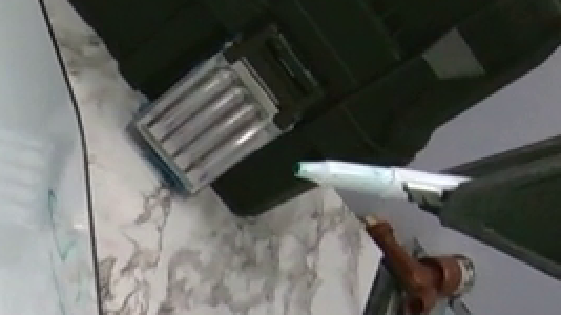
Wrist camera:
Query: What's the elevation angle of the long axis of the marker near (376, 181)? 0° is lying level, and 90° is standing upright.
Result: 33°
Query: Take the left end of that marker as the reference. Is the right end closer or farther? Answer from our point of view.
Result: farther
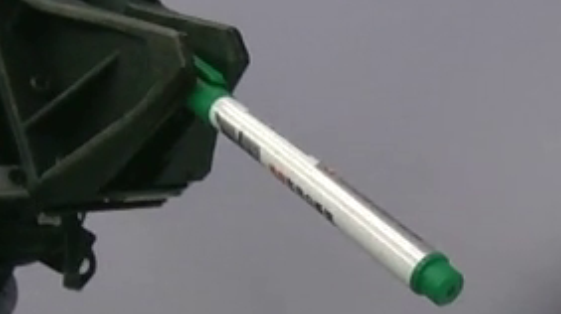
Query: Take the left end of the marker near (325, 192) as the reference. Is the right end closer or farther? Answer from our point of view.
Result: closer
